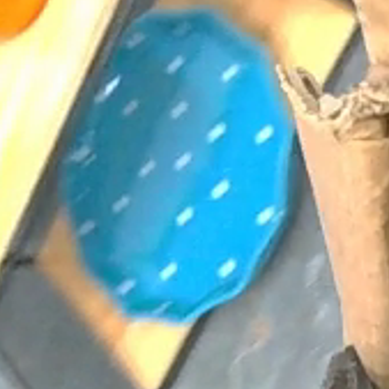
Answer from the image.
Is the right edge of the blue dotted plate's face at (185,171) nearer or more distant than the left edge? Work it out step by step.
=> Normal (right, down, forward): x=-0.70, y=-0.07, z=-0.71
Result: Nearer
